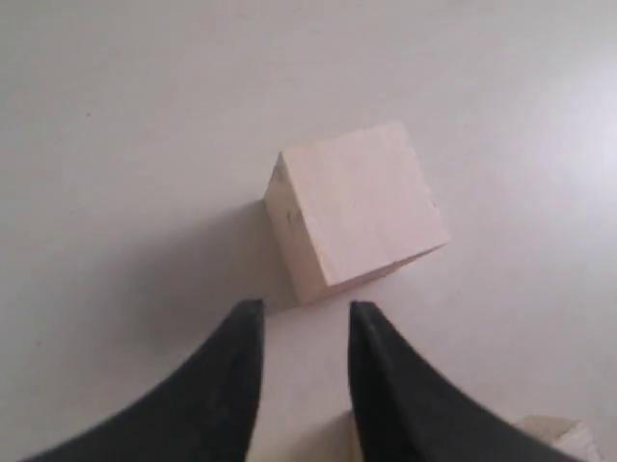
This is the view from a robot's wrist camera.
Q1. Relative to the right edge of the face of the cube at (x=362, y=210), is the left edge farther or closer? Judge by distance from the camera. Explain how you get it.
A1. Normal (right, down, forward): [0.19, -0.25, -0.95]
Result: Closer.

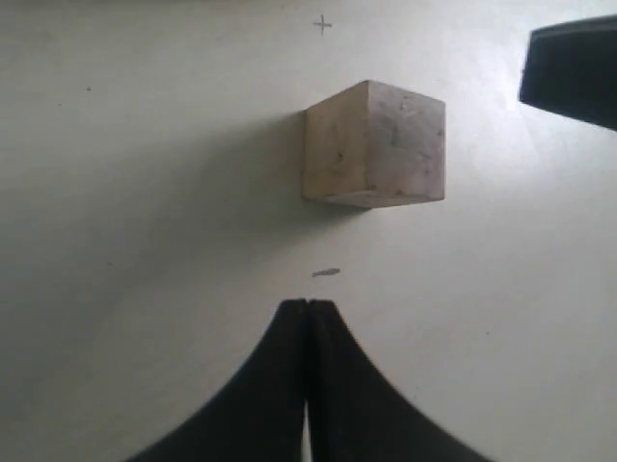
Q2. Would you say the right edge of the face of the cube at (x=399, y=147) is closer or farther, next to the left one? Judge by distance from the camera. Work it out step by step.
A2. Normal (right, down, forward): [0.50, -0.02, -0.87]
Result: Farther.

